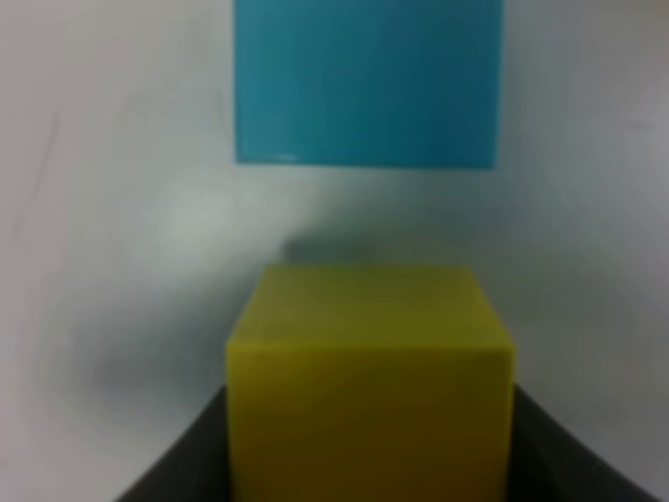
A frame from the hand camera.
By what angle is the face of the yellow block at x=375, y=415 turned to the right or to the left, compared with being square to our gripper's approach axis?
left by 4 degrees

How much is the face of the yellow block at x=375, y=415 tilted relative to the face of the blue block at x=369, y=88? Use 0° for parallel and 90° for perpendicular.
9 degrees

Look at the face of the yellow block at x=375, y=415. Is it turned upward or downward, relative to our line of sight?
down

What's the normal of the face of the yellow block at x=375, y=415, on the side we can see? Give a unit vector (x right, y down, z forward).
[-0.04, 0.24, -0.97]

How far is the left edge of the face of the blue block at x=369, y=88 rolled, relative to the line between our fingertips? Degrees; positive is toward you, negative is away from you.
-4

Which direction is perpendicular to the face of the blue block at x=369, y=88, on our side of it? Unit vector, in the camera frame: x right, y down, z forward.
[-0.03, 0.08, -1.00]

